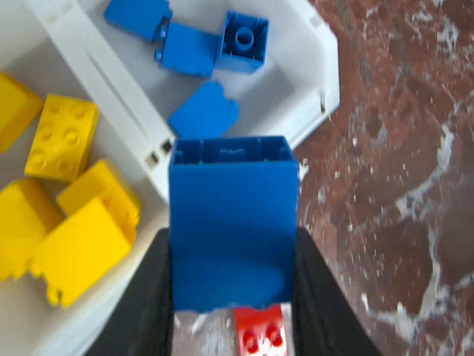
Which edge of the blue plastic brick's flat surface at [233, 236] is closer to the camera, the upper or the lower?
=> Upper.
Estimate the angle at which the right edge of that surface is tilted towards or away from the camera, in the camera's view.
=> 7 degrees away.
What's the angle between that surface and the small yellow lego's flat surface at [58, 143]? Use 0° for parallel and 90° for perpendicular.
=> 21 degrees.
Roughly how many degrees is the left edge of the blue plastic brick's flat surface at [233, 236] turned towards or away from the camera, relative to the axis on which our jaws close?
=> 5 degrees towards.
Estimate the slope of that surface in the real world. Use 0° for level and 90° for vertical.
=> 22 degrees.
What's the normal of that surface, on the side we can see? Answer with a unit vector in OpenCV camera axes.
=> x=0.10, y=0.45, z=-0.89
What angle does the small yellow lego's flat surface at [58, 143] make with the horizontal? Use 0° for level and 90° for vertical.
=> 2 degrees.
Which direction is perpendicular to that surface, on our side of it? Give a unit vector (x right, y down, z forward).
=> x=0.21, y=0.10, z=-0.97
